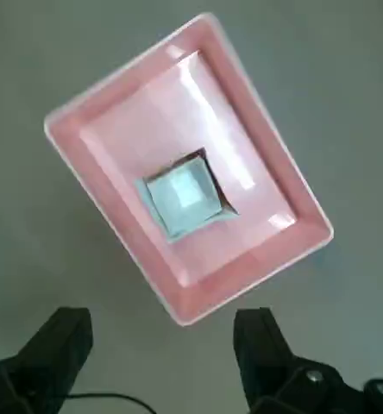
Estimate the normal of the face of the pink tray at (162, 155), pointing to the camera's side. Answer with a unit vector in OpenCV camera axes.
x=0.02, y=0.17, z=-0.99
